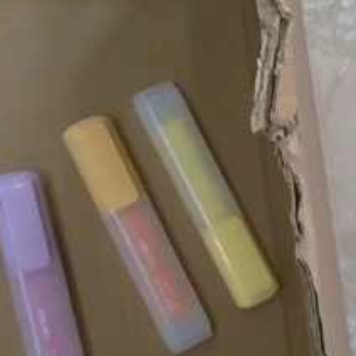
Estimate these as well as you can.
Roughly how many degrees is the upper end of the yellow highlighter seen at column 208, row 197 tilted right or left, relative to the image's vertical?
27° left
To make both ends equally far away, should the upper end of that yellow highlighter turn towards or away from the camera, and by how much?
Turn it 6° towards the camera
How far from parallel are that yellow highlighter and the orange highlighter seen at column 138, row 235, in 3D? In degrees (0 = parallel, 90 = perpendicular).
4°
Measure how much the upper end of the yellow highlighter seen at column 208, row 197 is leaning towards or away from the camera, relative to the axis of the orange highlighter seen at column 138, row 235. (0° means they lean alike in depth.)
4° away
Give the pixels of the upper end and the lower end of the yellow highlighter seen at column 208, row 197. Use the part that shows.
column 152, row 87 and column 262, row 302
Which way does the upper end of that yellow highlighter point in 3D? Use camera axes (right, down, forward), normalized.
[-0.44, -0.89, 0.14]
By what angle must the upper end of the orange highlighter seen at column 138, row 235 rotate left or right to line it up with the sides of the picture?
Turn it 26° right
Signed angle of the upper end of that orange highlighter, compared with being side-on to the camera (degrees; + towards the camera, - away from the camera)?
-2
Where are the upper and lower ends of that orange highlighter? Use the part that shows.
column 82, row 120 and column 192, row 346
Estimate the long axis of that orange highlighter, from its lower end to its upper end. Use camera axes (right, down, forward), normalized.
[-0.42, -0.91, 0.08]
